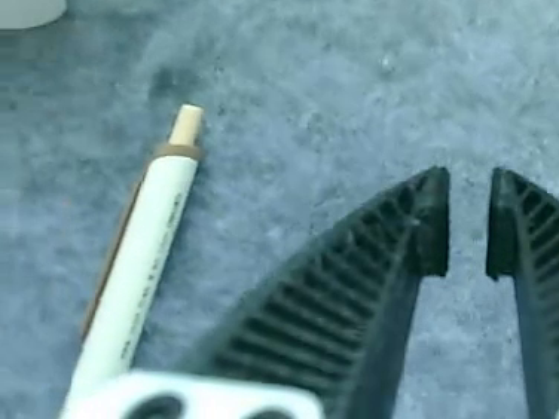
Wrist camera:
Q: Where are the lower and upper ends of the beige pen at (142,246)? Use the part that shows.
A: (85,407) and (193,106)
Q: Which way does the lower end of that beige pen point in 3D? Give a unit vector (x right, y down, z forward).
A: [-0.26, 0.96, -0.04]
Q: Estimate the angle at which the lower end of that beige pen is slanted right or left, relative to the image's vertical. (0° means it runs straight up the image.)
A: 20 degrees left
